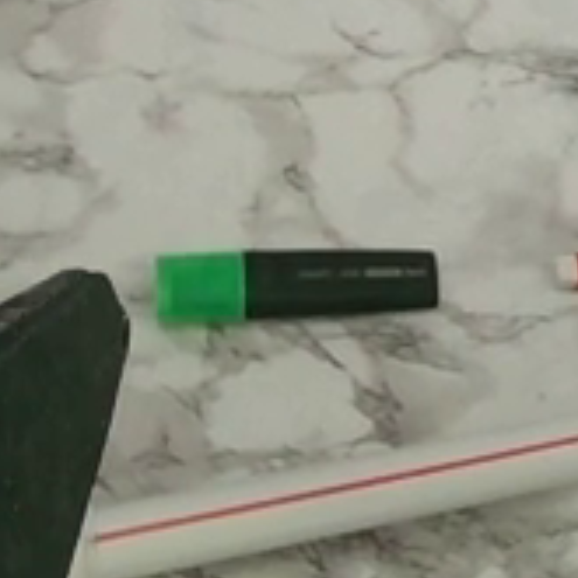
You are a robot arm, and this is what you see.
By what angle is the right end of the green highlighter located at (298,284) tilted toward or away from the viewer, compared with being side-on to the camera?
7 deg away
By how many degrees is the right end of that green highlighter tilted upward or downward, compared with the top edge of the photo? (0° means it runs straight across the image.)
2 deg up
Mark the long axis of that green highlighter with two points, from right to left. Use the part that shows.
(436,279) and (155,289)
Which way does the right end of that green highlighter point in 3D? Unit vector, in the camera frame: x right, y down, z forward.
x=0.99, y=-0.03, z=0.11
